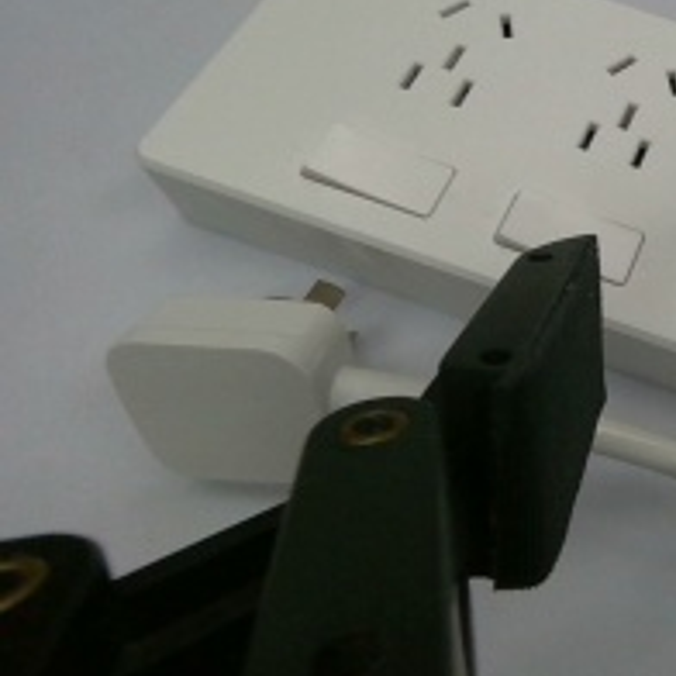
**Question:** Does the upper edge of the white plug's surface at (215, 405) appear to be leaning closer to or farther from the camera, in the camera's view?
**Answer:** closer

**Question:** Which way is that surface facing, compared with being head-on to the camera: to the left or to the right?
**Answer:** left

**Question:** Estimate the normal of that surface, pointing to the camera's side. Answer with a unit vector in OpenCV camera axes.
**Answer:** [-0.39, 0.63, -0.68]

